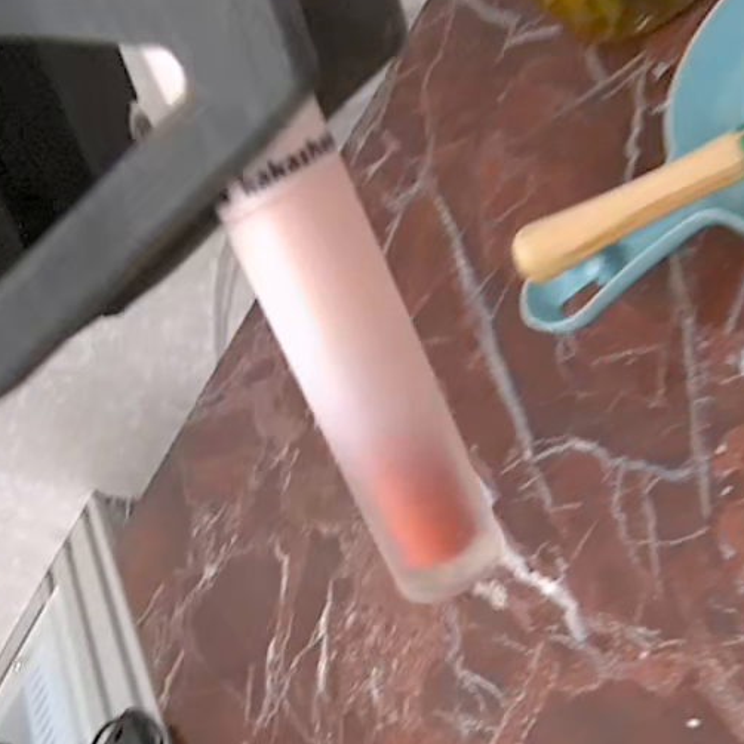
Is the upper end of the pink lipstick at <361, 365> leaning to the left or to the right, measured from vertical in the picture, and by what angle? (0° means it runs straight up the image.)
24 degrees left

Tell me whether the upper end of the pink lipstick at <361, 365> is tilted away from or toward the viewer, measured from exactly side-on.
toward

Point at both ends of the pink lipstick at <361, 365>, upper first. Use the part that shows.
<255, 128> and <462, 593>

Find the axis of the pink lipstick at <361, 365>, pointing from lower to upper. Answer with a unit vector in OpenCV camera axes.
[-0.42, -0.88, -0.22]

